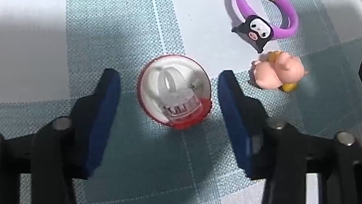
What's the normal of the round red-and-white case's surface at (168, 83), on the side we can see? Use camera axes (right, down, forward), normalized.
(0.24, -0.16, -0.96)
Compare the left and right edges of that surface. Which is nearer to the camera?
left
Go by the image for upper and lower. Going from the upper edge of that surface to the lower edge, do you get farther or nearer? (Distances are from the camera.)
nearer
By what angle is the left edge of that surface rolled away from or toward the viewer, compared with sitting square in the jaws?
10° toward
